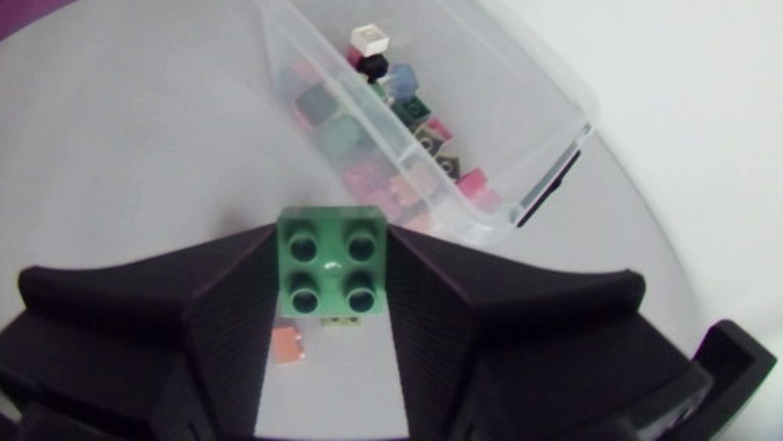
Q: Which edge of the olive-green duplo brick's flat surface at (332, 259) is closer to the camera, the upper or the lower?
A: upper
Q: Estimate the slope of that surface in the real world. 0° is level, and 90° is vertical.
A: 30°
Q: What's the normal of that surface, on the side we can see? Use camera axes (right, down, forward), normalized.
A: (0.14, 0.19, -0.97)
